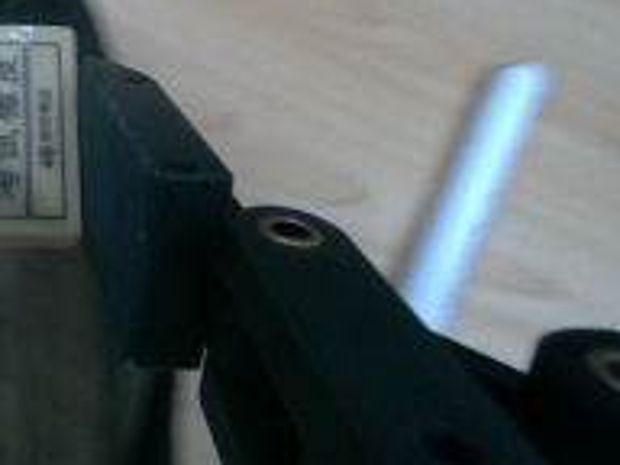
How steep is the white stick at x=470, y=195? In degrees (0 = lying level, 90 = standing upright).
0°
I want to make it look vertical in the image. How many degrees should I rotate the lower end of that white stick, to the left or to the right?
Turn it 24° to the right
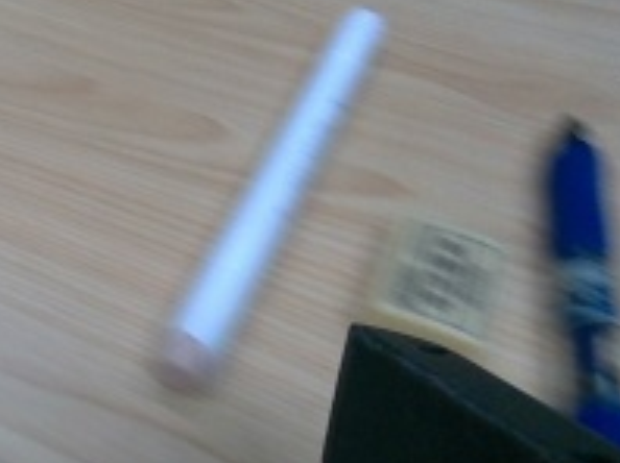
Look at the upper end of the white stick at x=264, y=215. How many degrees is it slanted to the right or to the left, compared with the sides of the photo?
28° to the right
